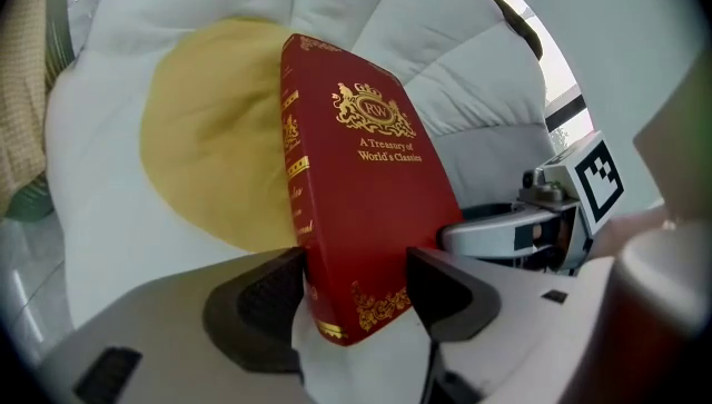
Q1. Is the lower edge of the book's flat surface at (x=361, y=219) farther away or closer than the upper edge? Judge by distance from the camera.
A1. Closer

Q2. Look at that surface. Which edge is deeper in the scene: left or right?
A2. The right edge

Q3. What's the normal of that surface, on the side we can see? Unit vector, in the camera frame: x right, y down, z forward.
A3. (0.52, -0.27, -0.81)

